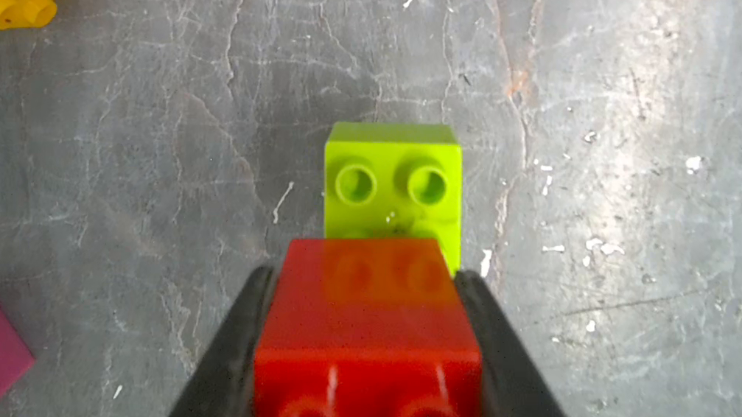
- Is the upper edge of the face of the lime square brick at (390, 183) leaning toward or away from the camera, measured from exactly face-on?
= Toward the camera.
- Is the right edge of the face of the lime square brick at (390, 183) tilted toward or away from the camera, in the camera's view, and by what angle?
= 0°.
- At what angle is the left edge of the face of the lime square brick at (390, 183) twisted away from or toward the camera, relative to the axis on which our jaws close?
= Away from the camera by 3°.
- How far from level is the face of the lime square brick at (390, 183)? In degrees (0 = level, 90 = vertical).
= 4°.
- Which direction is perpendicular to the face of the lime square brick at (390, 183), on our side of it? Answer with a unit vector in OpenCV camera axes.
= [-0.04, 0.32, -0.95]
